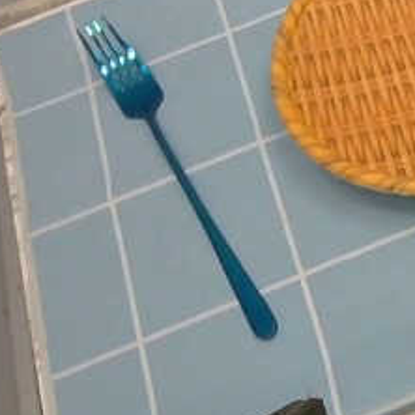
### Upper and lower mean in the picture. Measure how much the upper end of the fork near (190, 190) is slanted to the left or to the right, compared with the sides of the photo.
29 degrees left

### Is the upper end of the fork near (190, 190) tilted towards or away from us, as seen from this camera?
Away

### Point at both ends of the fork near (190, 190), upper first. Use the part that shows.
(95, 19) and (271, 337)

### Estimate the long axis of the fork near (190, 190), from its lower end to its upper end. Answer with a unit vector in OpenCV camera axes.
[-0.35, -0.70, 0.62]

